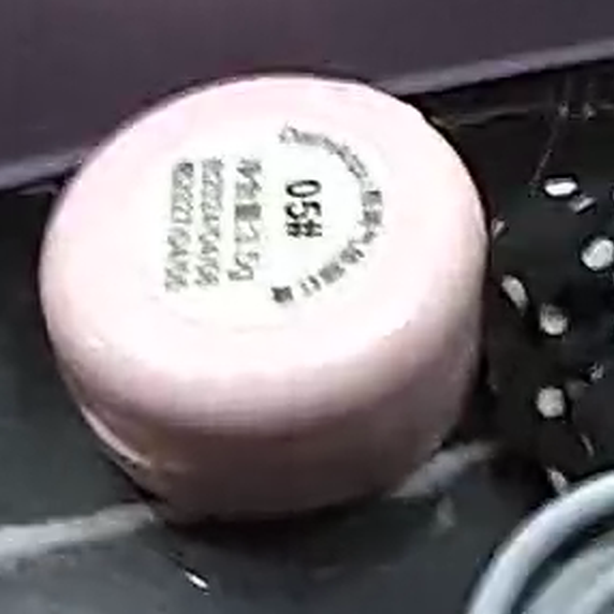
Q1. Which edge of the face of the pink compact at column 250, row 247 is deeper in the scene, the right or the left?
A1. left

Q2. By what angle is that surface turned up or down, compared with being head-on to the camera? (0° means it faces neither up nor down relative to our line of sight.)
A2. up by 40 deg

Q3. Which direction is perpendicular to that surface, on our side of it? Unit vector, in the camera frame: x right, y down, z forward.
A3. x=-0.10, y=-0.61, z=-0.79

